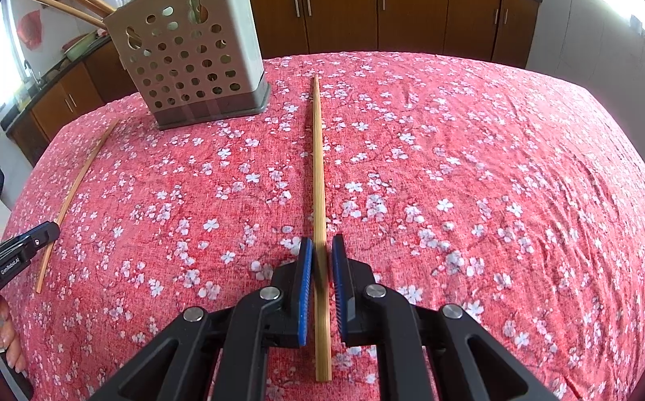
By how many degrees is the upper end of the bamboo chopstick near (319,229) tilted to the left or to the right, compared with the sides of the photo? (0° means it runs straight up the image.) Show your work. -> Ends: upper (316,75); lower (324,381)
Result: 1 deg to the left
